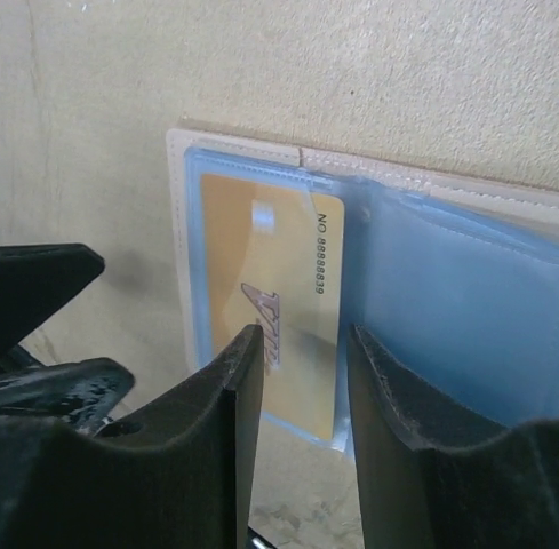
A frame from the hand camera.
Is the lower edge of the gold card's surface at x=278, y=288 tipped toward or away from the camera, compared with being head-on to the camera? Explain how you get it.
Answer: Normal (right, down, forward): [-0.61, 0.33, -0.72]
Result: Away
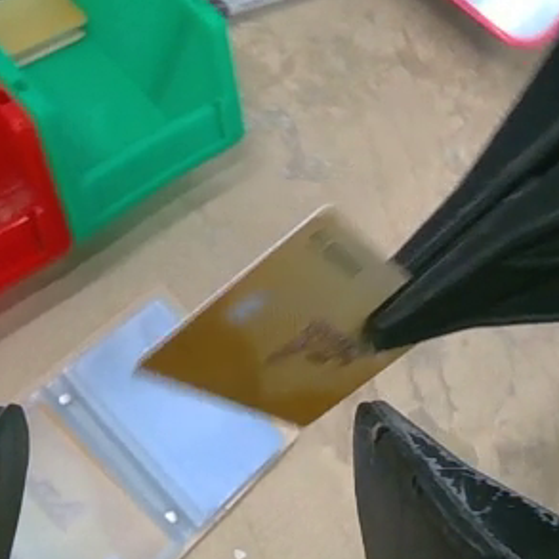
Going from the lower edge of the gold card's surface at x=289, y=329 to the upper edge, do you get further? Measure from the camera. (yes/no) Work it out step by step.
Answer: Normal (right, down, forward): [0.47, 0.69, -0.56]
Result: No
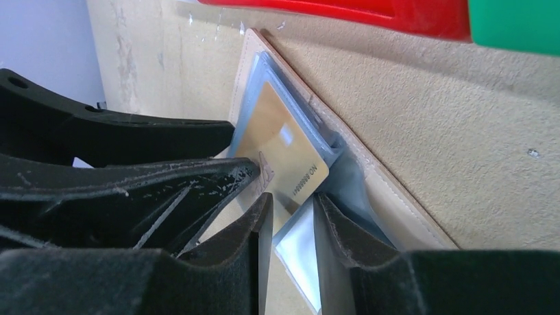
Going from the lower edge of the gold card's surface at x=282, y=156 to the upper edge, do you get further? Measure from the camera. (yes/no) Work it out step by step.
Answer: Normal (right, down, forward): [-0.81, 0.16, -0.57]
Result: No
